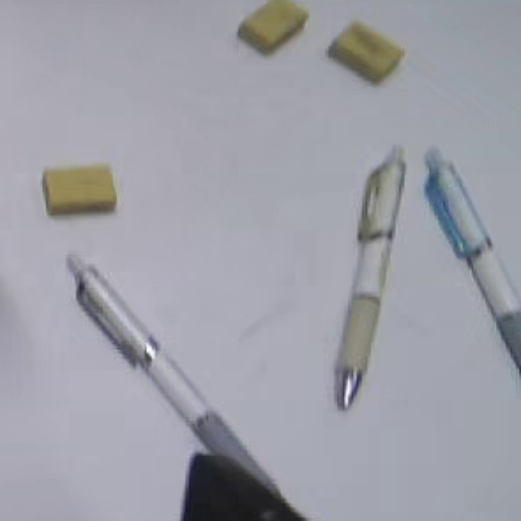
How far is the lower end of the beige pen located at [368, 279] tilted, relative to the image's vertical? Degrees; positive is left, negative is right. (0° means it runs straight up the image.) 10
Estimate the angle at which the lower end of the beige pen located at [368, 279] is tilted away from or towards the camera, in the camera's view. towards the camera by 37 degrees
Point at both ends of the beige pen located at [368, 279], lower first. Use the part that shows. [345, 409] and [393, 146]
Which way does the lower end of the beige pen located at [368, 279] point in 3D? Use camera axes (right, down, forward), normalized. (-0.19, 0.79, -0.58)
